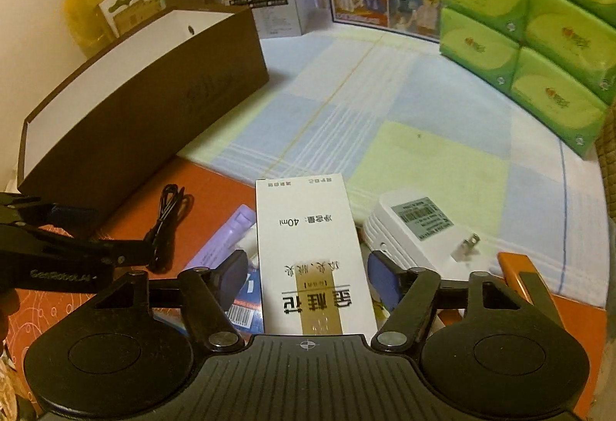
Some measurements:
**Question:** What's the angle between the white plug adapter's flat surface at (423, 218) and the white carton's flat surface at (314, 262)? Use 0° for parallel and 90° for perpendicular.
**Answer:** 21°

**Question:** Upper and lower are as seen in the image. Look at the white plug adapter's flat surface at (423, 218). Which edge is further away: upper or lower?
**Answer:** upper

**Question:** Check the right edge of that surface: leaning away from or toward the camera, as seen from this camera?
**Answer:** away

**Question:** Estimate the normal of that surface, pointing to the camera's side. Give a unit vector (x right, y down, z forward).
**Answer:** x=0.26, y=-0.67, z=-0.69

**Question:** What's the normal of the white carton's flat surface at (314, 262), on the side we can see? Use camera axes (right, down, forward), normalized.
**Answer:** x=-0.02, y=-0.50, z=-0.87

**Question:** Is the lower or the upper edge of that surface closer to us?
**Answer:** lower

